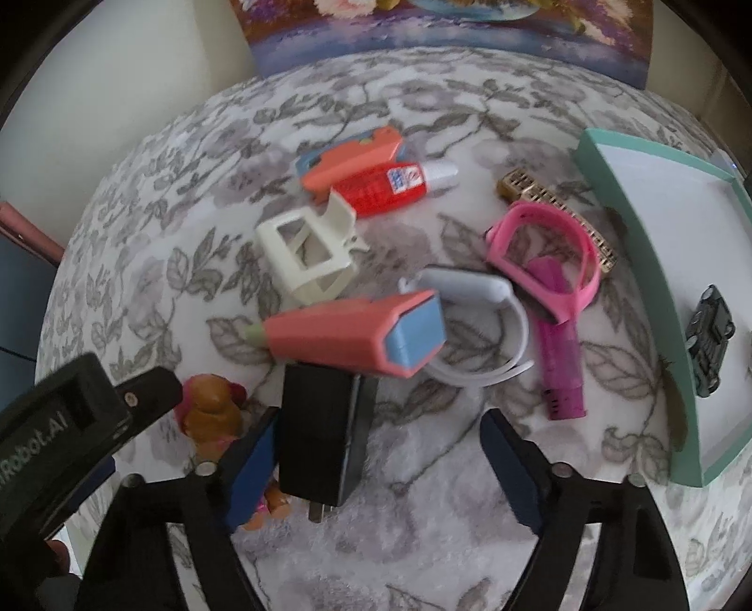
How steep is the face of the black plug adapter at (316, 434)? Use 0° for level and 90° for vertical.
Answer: 11 degrees
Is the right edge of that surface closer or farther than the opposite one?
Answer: closer
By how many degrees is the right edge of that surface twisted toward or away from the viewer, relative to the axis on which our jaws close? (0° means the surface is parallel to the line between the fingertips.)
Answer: toward by 12 degrees
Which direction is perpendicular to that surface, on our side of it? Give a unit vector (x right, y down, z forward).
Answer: x=-0.21, y=-0.14, z=-0.97
